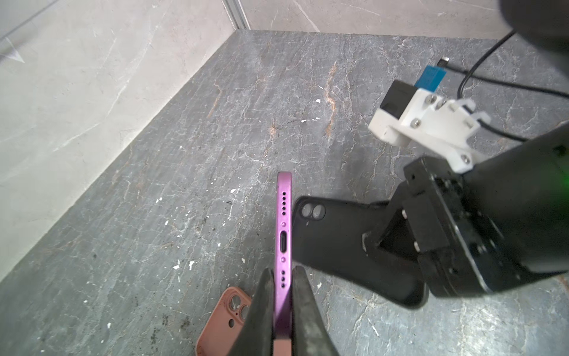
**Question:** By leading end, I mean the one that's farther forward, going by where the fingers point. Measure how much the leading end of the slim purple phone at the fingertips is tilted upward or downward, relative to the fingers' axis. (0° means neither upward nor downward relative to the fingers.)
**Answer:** up by 34°

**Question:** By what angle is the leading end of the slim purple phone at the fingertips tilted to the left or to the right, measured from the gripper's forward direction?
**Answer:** right by 2°

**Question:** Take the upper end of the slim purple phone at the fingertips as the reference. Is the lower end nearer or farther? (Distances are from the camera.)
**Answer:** nearer

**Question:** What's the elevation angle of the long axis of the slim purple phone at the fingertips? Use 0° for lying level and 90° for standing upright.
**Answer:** 2°

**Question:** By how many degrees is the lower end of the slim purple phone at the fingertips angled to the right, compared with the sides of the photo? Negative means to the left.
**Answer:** -1

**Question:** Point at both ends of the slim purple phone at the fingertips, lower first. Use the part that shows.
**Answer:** x=281, y=338 and x=285, y=171

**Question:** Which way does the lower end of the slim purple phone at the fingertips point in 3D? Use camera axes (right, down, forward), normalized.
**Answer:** x=-0.02, y=0.89, z=-0.45

